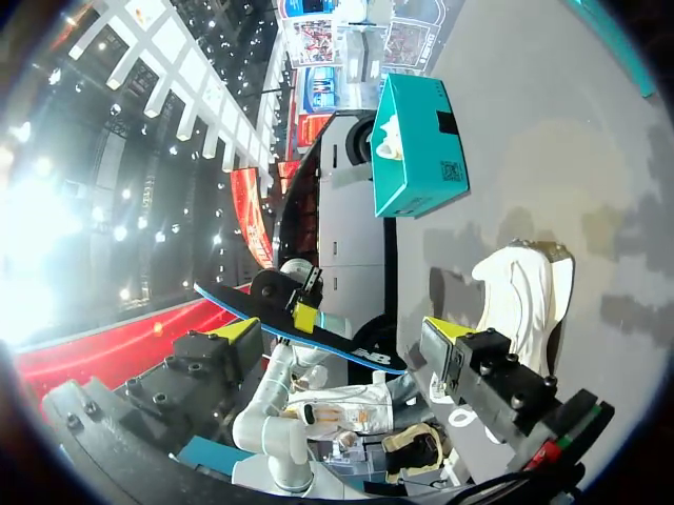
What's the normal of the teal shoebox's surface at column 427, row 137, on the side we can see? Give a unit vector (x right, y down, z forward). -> x=0.01, y=-0.01, z=-1.00
